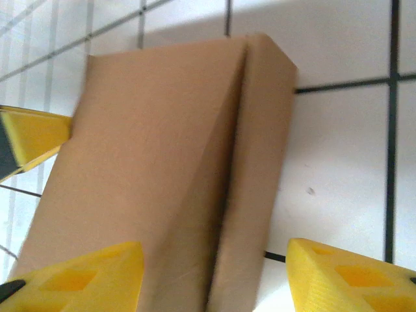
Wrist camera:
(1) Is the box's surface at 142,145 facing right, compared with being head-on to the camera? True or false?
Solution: False.
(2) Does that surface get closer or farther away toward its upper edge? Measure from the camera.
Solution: Farther away.
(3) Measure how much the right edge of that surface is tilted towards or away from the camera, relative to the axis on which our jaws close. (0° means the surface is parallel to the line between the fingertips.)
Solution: Towards by 32 deg.
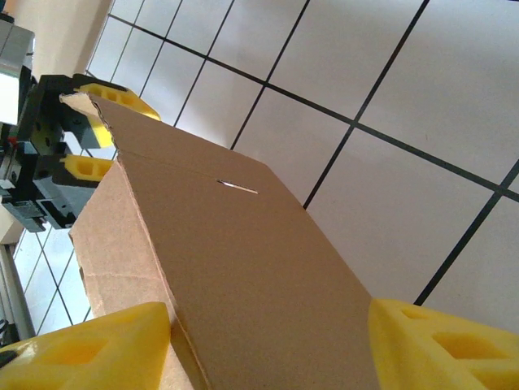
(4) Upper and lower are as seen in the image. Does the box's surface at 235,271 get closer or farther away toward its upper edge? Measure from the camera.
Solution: Farther away.
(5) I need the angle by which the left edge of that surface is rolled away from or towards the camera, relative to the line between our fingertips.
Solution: Towards by 39 deg.
